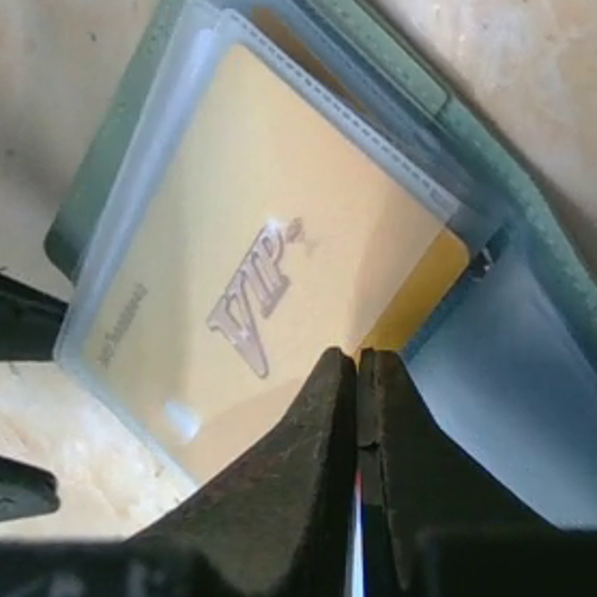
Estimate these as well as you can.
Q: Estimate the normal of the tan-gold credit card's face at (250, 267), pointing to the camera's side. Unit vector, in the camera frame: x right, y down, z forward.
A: (-0.60, 0.26, -0.75)
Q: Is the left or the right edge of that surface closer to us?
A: right
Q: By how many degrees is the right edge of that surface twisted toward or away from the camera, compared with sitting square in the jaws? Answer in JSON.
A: {"direction": "toward", "degrees": 32}
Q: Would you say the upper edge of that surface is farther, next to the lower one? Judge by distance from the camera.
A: no
